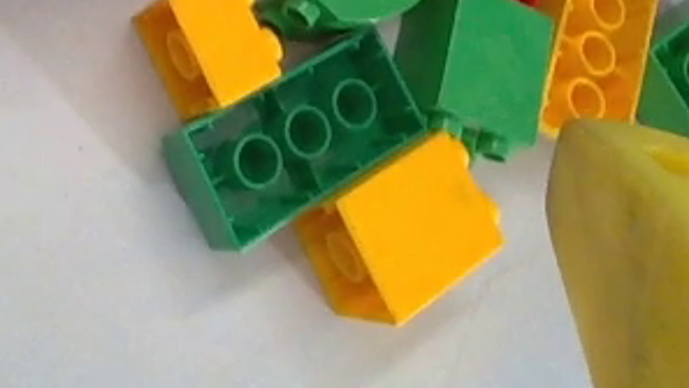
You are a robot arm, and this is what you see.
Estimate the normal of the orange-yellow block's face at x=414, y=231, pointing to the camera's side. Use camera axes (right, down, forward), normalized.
(0.47, -0.06, -0.88)
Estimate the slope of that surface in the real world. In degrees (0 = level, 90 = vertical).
1°
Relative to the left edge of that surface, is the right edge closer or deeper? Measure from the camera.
Deeper
